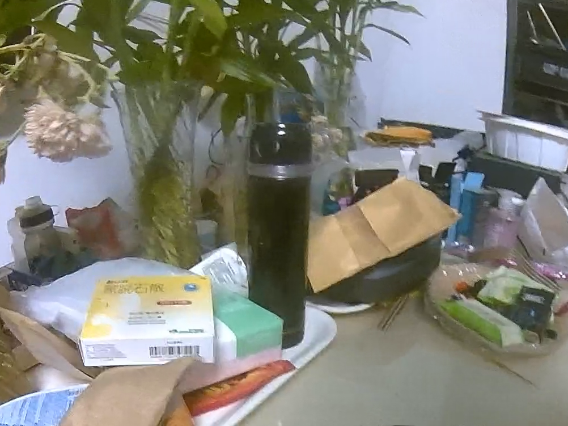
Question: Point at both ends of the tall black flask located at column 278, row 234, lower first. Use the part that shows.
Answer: column 282, row 347 and column 276, row 123

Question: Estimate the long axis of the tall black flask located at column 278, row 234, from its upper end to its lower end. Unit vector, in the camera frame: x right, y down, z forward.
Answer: x=0.02, y=0.97, z=0.22

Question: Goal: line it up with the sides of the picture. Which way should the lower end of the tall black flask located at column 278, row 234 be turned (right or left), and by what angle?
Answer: turn it left by 2 degrees

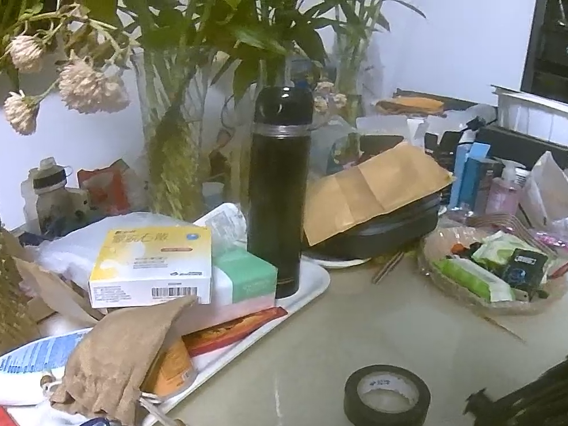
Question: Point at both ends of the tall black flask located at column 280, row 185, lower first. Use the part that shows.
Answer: column 275, row 299 and column 290, row 74

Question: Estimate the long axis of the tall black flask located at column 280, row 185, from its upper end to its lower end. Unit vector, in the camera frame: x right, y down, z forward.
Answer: x=-0.04, y=0.96, z=0.29

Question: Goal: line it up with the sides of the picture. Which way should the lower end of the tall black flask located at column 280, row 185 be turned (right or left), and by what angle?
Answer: turn it right by 4 degrees

